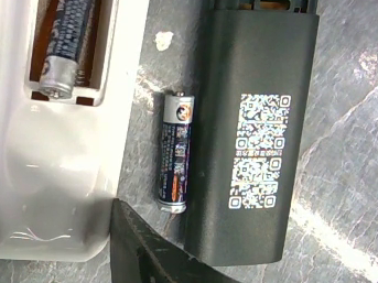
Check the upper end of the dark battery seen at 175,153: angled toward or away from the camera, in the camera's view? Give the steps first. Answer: Ends: upper 179,94; lower 171,213
Axis, lower to upper (right, down, forward): [0.06, -0.98, -0.16]
Result: toward
